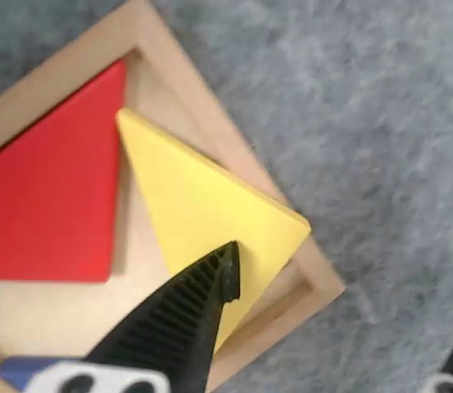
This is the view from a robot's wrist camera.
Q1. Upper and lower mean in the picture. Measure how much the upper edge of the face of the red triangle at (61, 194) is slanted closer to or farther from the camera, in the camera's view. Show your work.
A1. Normal (right, down, forward): x=0.14, y=0.30, z=-0.94
Result: 18 degrees closer

